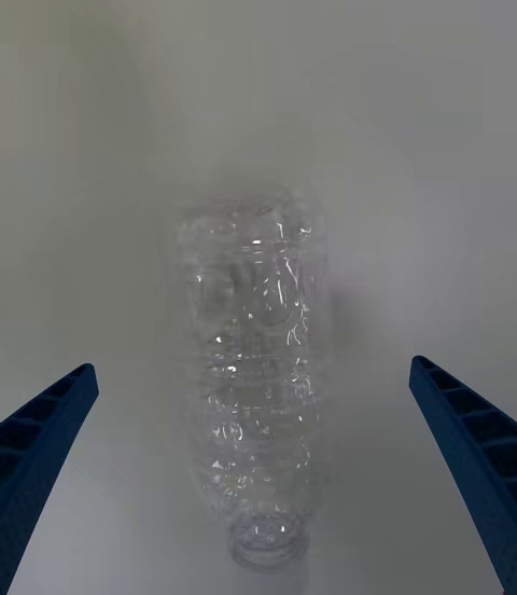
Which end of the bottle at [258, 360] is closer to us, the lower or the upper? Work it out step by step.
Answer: Ends: lower [268, 570]; upper [251, 187]
Axis, upper to lower (right, down, forward): x=0.04, y=0.99, z=0.13
Result: upper
